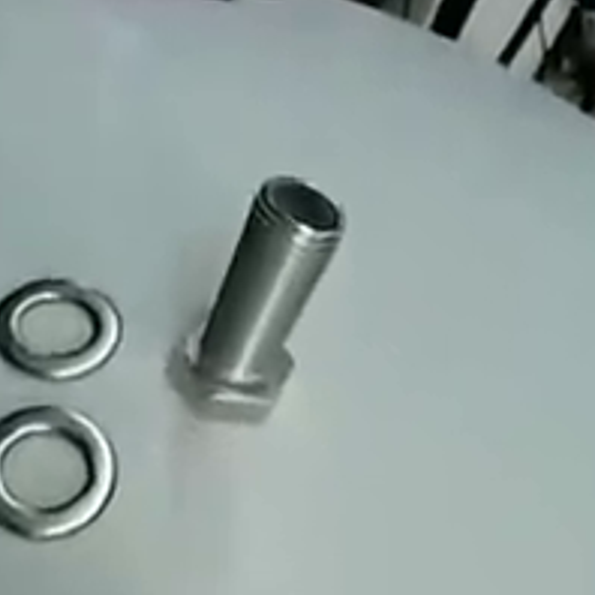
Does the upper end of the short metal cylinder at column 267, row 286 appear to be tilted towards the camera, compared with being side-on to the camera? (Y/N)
Y
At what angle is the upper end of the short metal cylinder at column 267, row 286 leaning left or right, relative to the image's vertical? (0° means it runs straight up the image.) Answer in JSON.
{"direction": "right", "degrees": 23}
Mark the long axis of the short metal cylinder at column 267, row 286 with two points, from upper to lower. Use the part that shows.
column 308, row 184 and column 223, row 388
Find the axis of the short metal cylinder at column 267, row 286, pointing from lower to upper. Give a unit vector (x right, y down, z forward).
(0.34, -0.68, -0.65)
